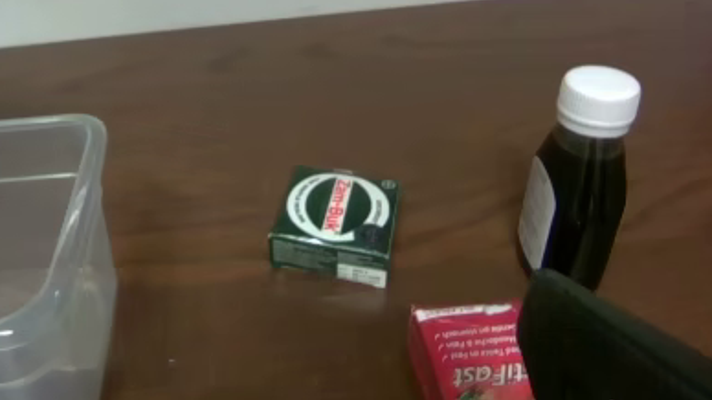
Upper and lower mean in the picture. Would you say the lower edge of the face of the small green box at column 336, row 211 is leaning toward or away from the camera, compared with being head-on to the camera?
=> Toward.
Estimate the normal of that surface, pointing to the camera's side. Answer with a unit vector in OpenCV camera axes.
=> x=0.04, y=-0.74, z=-0.67
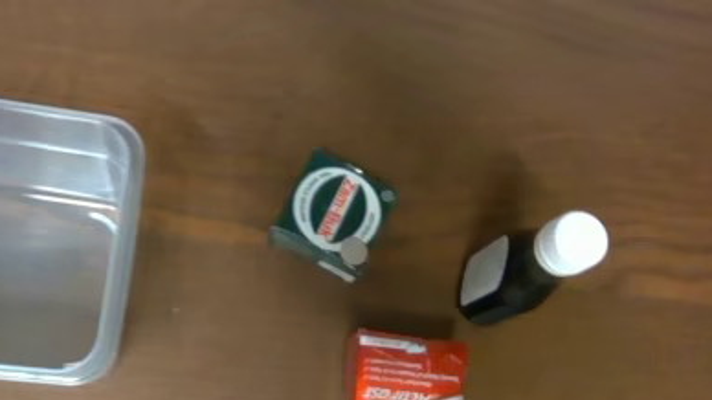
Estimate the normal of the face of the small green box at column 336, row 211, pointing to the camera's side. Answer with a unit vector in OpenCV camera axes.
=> x=0.26, y=-0.37, z=-0.89
